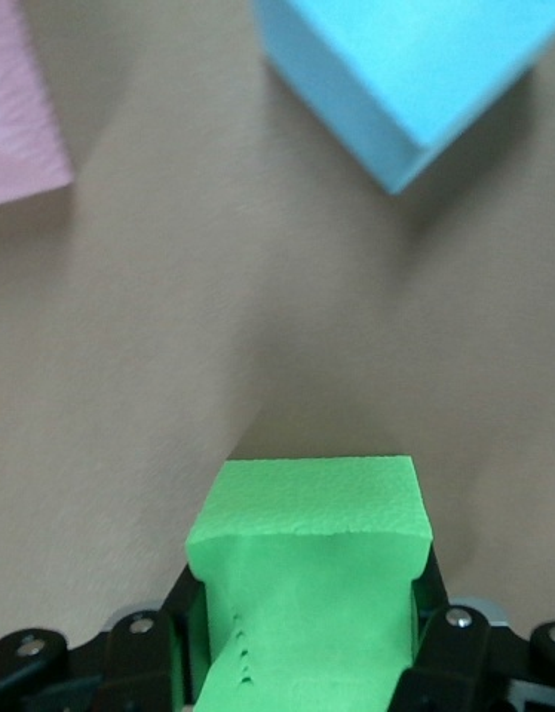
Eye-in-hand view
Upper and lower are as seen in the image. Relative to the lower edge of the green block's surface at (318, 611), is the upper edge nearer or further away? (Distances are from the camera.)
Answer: Nearer.
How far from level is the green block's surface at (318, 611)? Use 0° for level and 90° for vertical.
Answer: 4°.
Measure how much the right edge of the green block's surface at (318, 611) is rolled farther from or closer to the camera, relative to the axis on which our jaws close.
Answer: Closer by 1°.
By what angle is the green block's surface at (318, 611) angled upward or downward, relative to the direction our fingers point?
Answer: Up by 2°.
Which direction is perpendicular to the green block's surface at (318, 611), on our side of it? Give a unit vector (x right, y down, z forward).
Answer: (-0.13, 0.07, -0.99)
